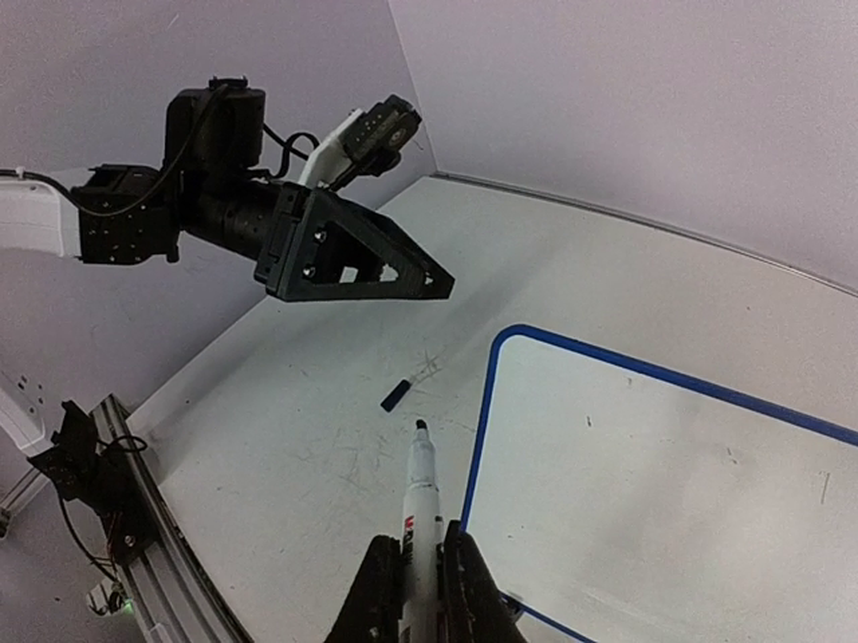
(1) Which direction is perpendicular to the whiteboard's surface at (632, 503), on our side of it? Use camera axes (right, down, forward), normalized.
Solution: x=-0.64, y=0.17, z=-0.75
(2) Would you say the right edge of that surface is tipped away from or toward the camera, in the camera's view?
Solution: toward the camera
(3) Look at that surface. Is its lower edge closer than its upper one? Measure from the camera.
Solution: nope
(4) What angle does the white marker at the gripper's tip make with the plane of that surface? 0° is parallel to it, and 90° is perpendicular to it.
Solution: 50 degrees
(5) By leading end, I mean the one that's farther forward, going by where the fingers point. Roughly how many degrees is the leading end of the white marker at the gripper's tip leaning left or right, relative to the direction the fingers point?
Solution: 1 degree right
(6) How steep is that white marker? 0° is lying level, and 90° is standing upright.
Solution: 22 degrees
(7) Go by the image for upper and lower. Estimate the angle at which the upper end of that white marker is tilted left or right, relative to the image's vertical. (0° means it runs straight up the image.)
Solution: 1 degree right
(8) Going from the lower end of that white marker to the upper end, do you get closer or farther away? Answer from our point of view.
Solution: farther away
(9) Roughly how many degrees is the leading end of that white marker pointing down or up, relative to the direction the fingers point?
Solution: 7 degrees down
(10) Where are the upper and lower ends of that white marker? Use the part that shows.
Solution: (423, 421) and (418, 642)
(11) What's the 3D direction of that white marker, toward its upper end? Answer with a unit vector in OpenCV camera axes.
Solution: x=0.00, y=-0.33, z=0.94
